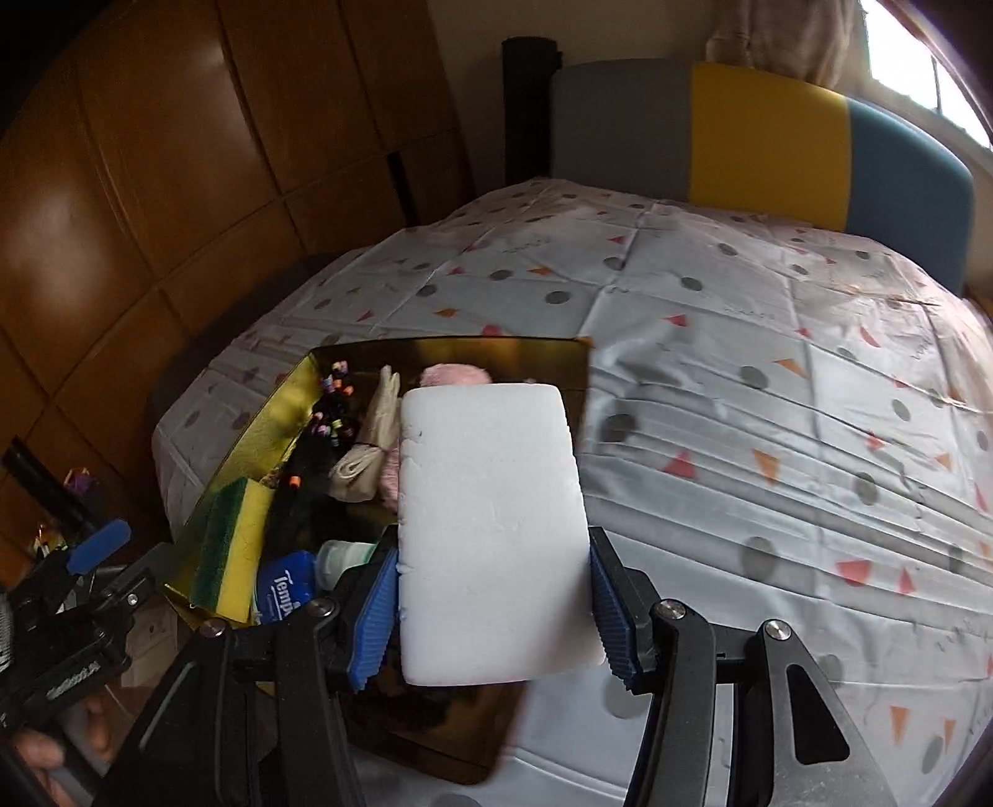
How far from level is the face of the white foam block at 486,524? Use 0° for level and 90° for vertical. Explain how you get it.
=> Normal (right, down, forward): (0.08, -0.53, -0.84)
Up: (-0.15, -0.69, -0.70)
Result: 18°
